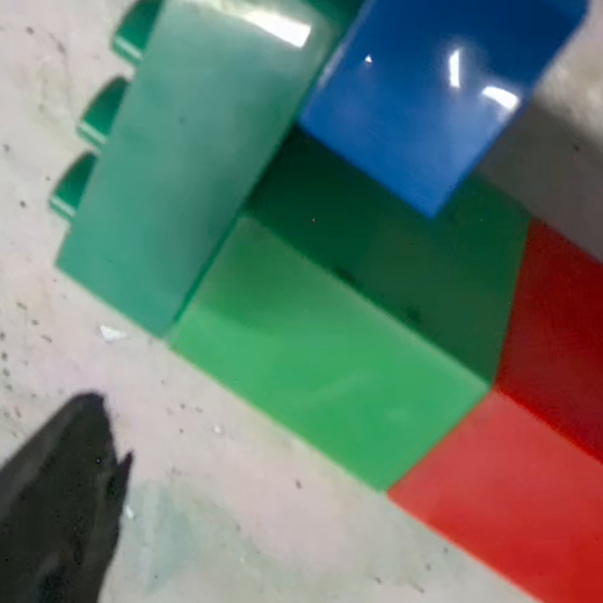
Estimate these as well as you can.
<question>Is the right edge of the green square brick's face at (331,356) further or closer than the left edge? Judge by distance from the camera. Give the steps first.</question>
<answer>Normal (right, down, forward): x=-0.33, y=0.71, z=-0.63
Result: Closer</answer>
